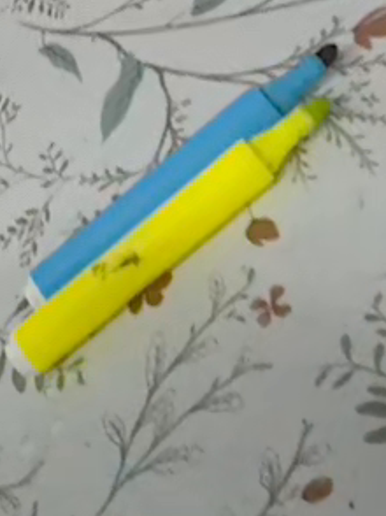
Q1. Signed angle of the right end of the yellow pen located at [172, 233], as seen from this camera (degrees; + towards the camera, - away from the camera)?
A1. 2

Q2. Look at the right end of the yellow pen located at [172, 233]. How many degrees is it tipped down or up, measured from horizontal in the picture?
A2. 40 degrees up

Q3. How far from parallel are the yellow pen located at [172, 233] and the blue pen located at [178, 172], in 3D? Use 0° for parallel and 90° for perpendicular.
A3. 2 degrees

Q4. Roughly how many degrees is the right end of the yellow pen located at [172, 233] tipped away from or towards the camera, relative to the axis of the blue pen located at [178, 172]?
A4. 0 degrees

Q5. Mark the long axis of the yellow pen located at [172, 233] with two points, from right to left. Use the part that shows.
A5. [326, 103] and [23, 357]

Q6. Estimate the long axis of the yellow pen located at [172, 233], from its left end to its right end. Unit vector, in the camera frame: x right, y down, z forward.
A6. [0.78, -0.63, -0.03]

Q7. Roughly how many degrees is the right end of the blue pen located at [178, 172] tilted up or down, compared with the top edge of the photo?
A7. 38 degrees up

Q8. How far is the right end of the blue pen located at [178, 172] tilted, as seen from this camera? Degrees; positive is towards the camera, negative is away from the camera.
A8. 0

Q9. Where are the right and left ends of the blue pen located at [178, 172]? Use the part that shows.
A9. [336, 47] and [28, 291]

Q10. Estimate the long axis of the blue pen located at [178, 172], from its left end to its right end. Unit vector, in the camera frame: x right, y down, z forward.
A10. [0.80, -0.60, -0.03]

